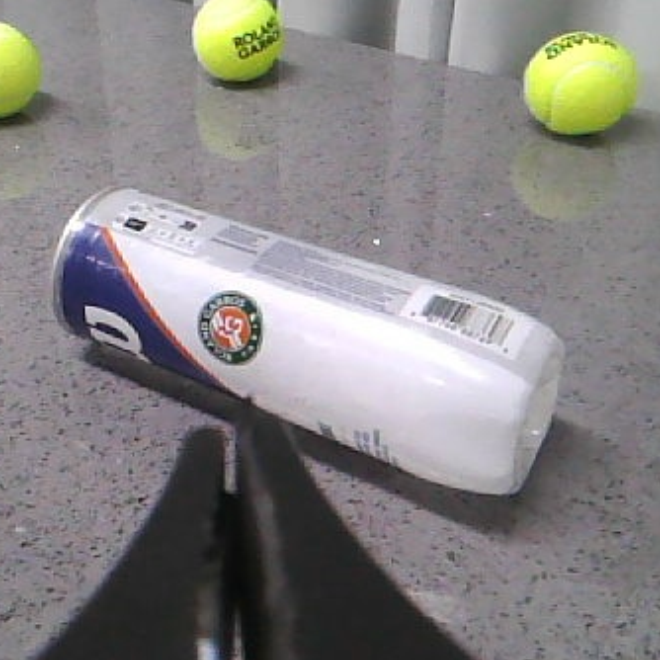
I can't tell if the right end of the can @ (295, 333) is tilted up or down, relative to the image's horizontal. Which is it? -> Down
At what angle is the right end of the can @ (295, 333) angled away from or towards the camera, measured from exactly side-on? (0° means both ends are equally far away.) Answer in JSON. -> {"direction": "towards", "degrees": 23}
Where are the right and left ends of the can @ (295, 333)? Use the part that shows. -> (548, 427) and (57, 244)
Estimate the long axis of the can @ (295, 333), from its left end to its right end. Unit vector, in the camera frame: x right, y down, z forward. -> (0.89, 0.32, -0.33)
